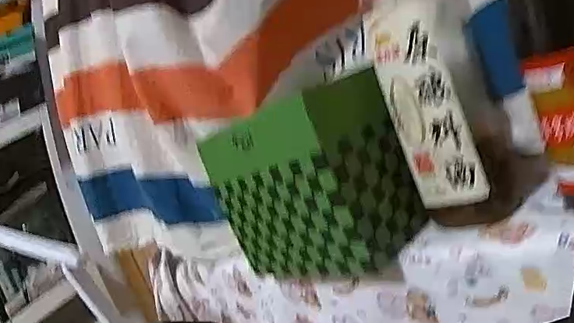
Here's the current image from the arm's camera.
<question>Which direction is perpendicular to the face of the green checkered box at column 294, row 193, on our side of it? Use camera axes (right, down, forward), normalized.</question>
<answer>(-0.70, 0.40, -0.59)</answer>
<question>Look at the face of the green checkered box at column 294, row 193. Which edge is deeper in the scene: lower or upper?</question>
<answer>the lower edge</answer>
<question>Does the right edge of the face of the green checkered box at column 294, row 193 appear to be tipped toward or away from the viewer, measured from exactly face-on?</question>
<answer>toward the viewer</answer>
